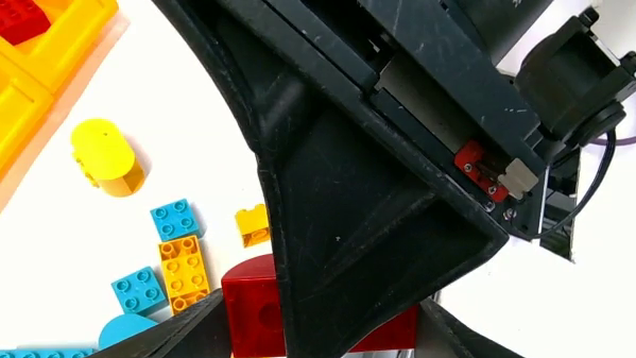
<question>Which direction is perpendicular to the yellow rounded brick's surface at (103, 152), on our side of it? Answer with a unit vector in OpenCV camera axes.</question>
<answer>(0.13, -0.50, -0.86)</answer>
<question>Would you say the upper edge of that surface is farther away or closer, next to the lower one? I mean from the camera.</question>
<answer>farther away</answer>
